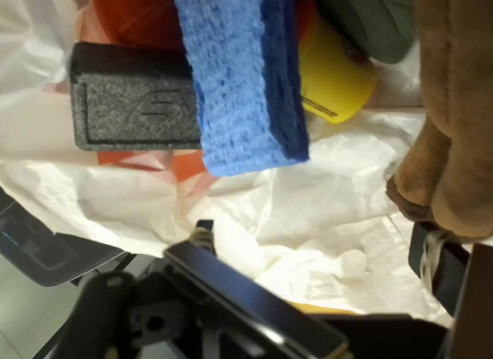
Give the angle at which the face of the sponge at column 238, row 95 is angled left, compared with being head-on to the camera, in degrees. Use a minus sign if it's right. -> 54
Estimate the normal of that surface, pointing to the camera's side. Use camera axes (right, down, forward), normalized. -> x=-0.80, y=0.16, z=-0.58
